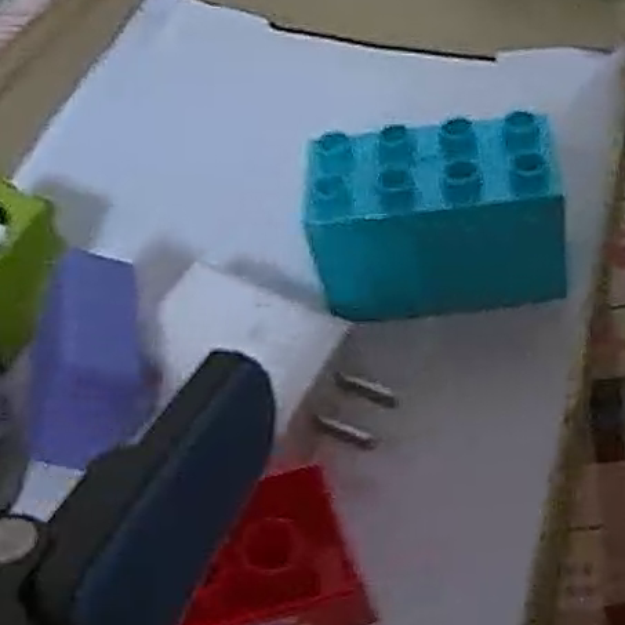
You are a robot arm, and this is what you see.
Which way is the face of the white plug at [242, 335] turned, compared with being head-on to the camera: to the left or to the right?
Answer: Left.
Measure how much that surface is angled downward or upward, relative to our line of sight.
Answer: Up by 38°.
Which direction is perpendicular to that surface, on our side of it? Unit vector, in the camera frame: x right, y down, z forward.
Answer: (-0.13, -0.63, -0.77)
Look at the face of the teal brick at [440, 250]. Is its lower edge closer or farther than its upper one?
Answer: Farther.
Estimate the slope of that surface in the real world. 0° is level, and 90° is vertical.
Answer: 86°.
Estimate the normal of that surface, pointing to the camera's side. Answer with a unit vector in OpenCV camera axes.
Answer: (-0.05, 0.75, -0.66)
